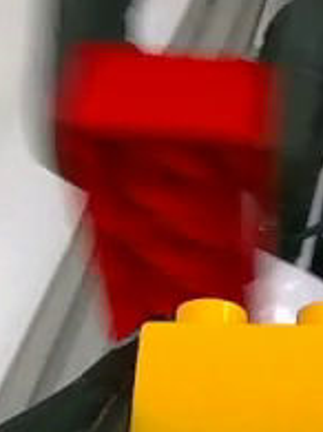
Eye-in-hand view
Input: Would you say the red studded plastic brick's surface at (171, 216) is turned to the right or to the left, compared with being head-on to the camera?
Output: to the left
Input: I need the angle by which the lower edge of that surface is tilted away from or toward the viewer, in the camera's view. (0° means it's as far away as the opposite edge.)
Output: away from the viewer by 44 degrees
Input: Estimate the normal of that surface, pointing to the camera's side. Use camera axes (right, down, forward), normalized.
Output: [-0.16, 0.69, -0.71]
